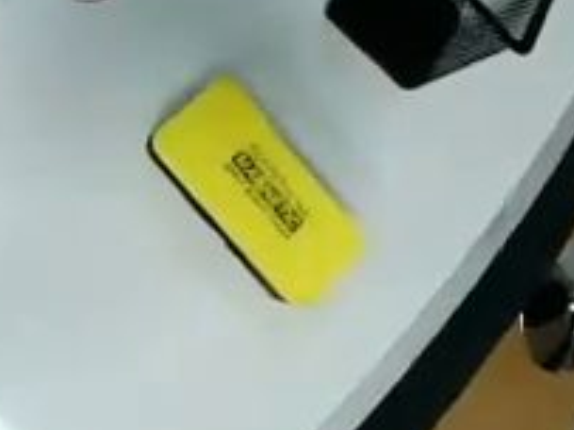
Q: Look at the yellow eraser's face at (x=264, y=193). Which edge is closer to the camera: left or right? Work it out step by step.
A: Normal (right, down, forward): (0.37, -0.06, -0.93)
Result: left
